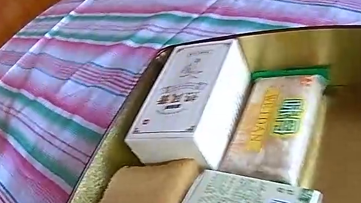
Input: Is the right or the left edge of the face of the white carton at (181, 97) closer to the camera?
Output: right
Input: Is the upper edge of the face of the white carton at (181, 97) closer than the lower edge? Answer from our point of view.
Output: no
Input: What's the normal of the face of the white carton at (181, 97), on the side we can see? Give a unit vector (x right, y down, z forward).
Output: [-0.42, -0.70, -0.58]
